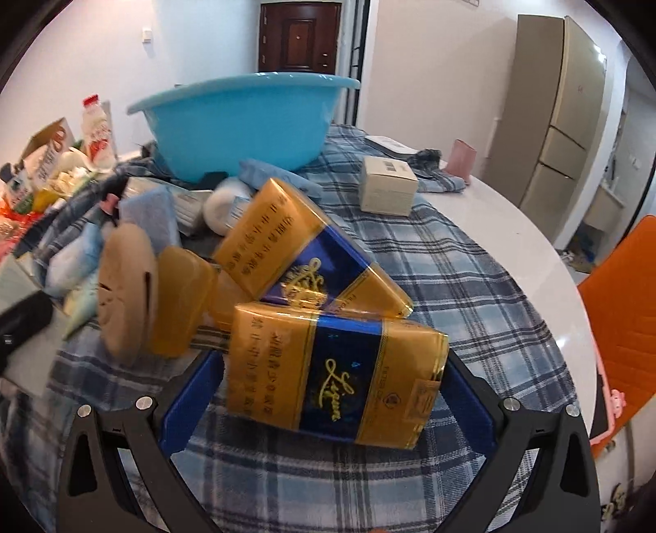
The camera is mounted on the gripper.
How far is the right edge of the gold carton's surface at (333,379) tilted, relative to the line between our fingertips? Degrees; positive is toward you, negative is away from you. 6
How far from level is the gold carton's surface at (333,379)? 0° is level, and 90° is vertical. 44 degrees
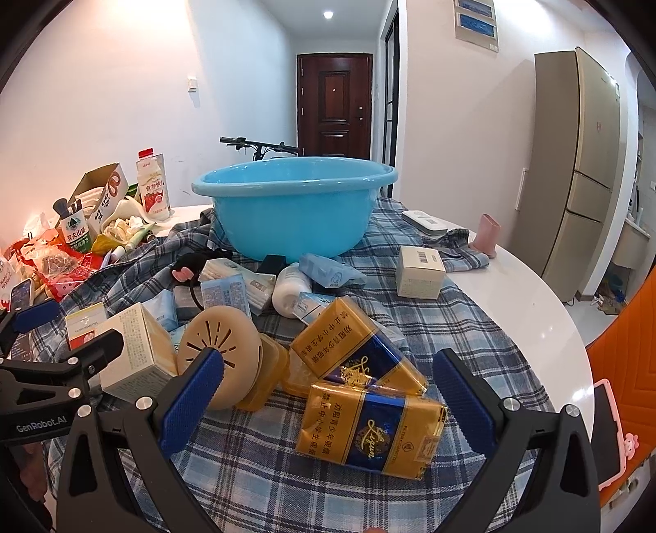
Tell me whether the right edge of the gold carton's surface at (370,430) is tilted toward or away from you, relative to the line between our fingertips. toward me
